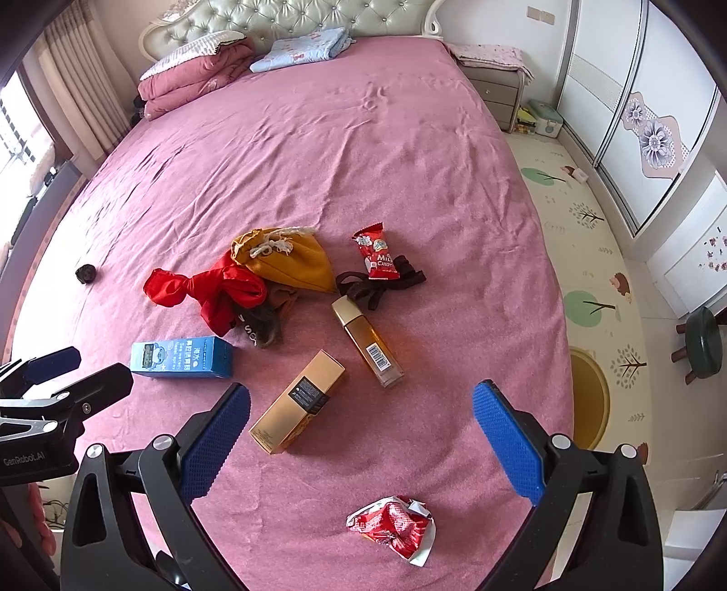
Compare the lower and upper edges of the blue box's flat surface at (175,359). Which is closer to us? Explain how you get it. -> Normal (right, down, forward): [-0.10, -0.42, -0.90]
Result: The lower edge.
